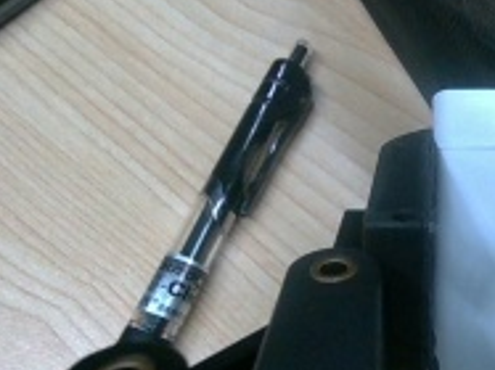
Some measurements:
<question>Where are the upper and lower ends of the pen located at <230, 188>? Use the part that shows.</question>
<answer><312, 47> and <140, 346></answer>
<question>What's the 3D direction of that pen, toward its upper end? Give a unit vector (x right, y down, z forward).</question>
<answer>x=0.45, y=-0.84, z=0.30</answer>
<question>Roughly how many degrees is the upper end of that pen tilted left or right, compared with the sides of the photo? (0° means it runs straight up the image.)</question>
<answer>Right by 30 deg.</answer>
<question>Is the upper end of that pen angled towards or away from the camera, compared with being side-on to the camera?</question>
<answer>Away.</answer>
